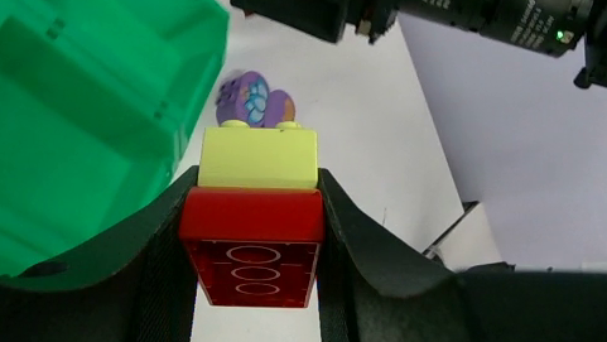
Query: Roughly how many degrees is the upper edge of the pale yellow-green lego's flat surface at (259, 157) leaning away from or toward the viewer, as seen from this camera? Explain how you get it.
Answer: Normal (right, down, forward): [0.06, -0.40, -0.91]
Result: away from the viewer by 25 deg
